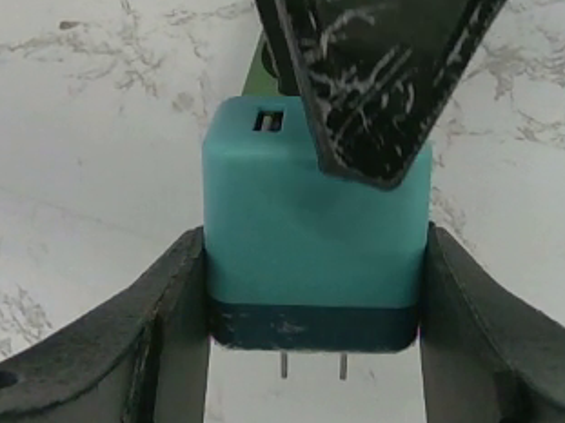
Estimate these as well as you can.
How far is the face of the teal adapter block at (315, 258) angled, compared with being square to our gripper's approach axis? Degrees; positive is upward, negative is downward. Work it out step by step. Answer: Normal (right, down, forward): [-0.08, 0.42, -0.91]
Fingers: [0.04, -0.82, 0.58]
Result: 30
